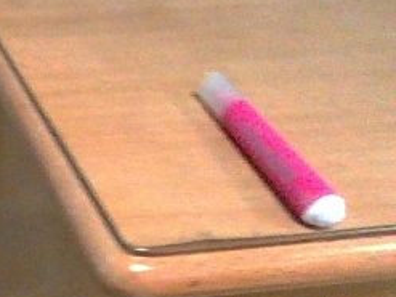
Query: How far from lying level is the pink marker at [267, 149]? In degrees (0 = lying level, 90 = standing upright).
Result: 1°
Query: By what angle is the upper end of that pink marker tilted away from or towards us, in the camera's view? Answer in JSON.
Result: {"direction": "away", "degrees": 52}
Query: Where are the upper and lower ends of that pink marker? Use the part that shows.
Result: [202, 78] and [335, 225]
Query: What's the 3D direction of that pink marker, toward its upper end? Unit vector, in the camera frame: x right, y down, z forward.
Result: (-0.33, -0.48, 0.81)
